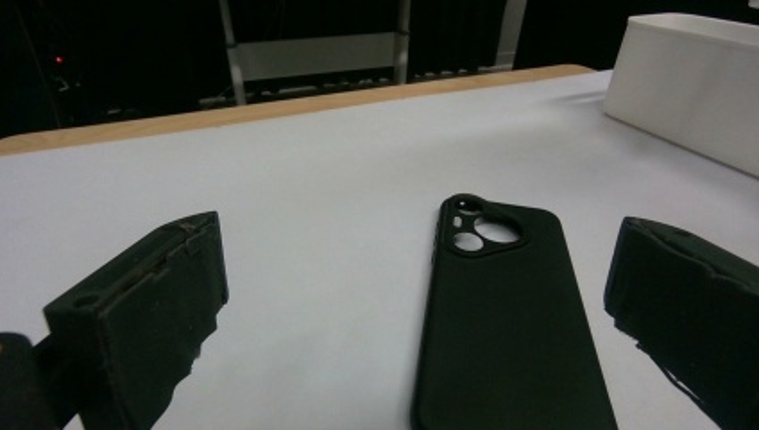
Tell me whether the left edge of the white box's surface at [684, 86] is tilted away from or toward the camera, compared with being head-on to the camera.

away

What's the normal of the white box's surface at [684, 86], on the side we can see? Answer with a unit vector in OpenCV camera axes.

x=-0.88, y=0.30, z=-0.36

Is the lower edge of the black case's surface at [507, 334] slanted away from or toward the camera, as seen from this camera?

toward

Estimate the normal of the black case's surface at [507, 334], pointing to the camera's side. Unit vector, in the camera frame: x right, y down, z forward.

x=0.03, y=-0.80, z=-0.60

